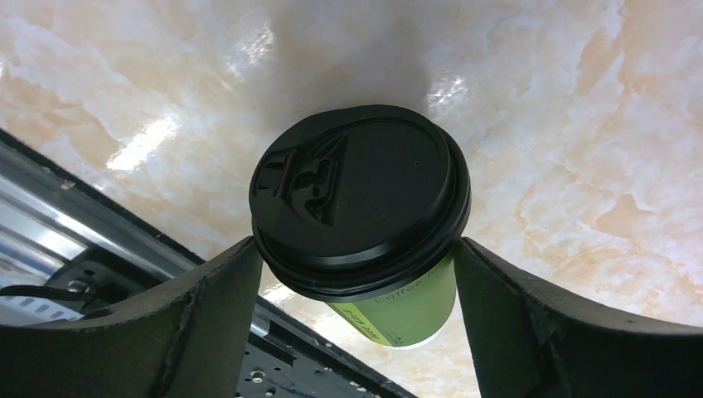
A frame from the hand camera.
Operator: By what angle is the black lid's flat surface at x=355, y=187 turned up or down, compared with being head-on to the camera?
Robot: up by 40°
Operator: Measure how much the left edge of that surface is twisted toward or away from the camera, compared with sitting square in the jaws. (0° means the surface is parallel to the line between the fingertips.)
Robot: away from the camera by 13°
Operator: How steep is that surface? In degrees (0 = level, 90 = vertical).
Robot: 80°
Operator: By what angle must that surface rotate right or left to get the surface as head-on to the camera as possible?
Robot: turn it right by 17°
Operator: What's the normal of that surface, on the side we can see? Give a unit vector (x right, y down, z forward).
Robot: x=-0.24, y=-0.61, z=-0.76
